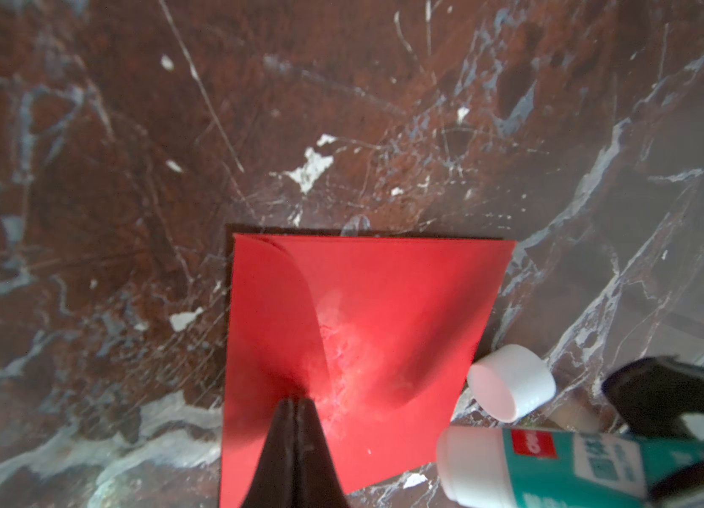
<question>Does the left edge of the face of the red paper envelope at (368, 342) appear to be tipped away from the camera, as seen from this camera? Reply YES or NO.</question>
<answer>NO</answer>
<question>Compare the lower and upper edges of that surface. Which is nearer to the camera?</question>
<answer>the upper edge</answer>
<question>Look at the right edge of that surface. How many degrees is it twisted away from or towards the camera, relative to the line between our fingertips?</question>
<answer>away from the camera by 21 degrees</answer>
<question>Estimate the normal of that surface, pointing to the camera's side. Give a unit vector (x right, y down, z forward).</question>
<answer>[0.52, 0.33, -0.79]</answer>
